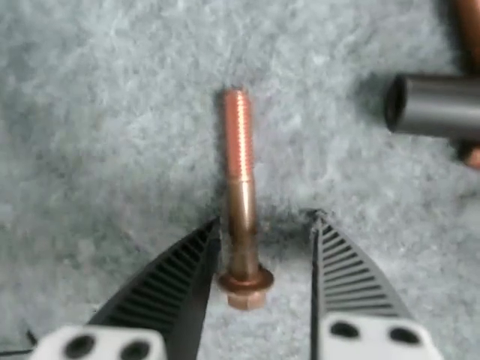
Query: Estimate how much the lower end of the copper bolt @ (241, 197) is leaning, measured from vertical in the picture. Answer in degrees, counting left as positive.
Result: -3
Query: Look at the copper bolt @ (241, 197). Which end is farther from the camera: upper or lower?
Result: Lower.
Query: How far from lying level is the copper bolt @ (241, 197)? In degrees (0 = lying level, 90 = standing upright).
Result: 7 degrees.
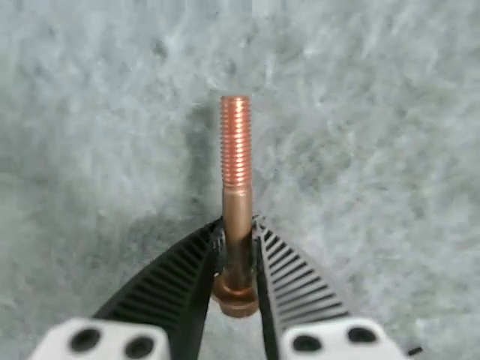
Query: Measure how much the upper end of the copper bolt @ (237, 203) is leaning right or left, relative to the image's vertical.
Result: 1 degree left.
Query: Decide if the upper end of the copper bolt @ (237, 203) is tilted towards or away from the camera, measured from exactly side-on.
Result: Towards.
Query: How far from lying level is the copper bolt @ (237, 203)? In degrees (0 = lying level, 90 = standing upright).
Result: 9 degrees.
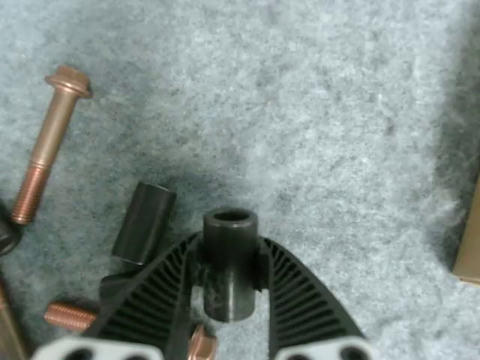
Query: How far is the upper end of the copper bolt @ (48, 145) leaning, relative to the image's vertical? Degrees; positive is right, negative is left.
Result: 20
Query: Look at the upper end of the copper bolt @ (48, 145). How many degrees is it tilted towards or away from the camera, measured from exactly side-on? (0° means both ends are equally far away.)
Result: 2 degrees away.
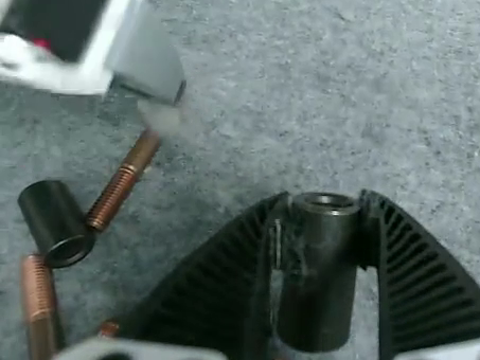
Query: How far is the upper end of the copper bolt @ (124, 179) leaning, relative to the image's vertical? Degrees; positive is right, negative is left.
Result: 34
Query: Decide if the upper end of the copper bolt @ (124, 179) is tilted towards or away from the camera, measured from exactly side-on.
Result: Away.
